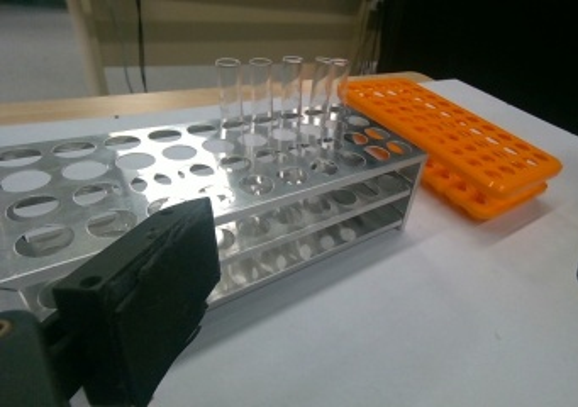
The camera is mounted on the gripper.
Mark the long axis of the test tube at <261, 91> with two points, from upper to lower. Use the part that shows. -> <260, 58> and <262, 123>
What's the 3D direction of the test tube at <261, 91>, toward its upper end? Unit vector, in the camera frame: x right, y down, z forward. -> [0.01, -0.79, -0.61]
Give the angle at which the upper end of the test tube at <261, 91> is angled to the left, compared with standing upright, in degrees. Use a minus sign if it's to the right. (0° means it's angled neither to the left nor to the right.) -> 4
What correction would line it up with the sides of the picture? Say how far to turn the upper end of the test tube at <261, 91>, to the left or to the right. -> turn it right by 2°
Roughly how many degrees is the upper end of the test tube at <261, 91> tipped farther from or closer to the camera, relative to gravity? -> 0°
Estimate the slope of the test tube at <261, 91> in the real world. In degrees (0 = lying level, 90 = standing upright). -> 86°
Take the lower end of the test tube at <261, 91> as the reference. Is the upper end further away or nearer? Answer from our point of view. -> nearer
